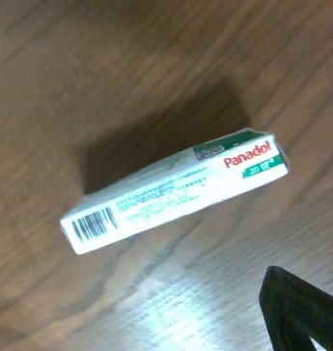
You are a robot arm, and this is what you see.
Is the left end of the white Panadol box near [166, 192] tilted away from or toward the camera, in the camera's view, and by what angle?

8° away

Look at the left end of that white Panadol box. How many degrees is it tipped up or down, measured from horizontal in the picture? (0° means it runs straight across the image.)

24° down

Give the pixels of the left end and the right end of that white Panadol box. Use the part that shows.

[64, 236] and [278, 143]

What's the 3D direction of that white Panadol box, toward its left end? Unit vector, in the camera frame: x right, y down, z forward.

x=-0.90, y=0.42, z=0.10

